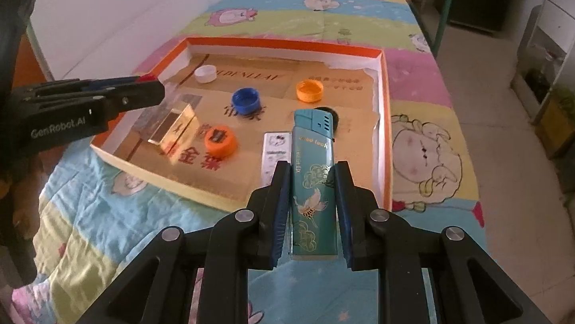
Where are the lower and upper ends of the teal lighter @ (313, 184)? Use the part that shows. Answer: (313, 259) and (313, 109)
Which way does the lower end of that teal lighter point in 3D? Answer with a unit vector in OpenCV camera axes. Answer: [-0.06, 0.92, -0.40]
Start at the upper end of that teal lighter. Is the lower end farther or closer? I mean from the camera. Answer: closer
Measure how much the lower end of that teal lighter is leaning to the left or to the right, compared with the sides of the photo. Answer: 0°
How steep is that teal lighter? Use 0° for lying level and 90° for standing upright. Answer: 11°
